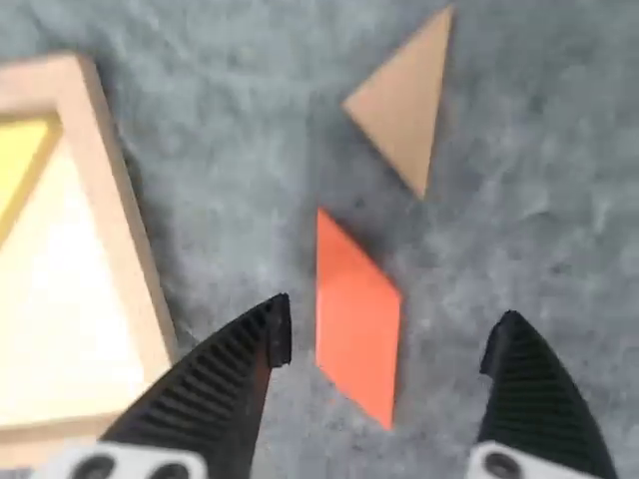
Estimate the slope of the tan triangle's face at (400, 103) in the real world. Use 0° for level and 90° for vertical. 3°
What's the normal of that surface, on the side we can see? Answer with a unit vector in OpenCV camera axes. [-0.06, 0.33, -0.94]
